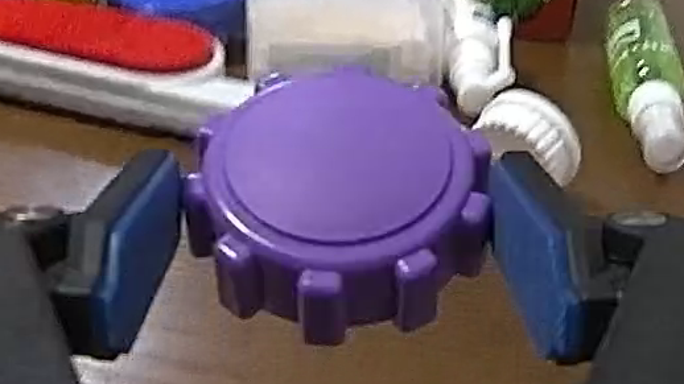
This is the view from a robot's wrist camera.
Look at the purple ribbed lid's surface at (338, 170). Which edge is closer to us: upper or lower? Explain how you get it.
Normal (right, down, forward): x=-0.05, y=-0.58, z=-0.82
Result: The lower edge
